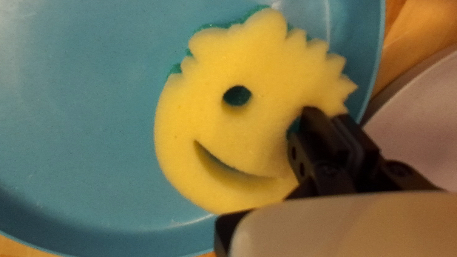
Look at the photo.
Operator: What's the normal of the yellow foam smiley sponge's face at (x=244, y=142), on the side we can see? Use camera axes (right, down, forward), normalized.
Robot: (0.08, 0.34, -0.94)
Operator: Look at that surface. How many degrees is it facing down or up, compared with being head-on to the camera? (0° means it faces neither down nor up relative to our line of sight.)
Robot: Down by 23 degrees
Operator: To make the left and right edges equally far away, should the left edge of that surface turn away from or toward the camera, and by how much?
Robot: Turn it away from the camera by 8 degrees
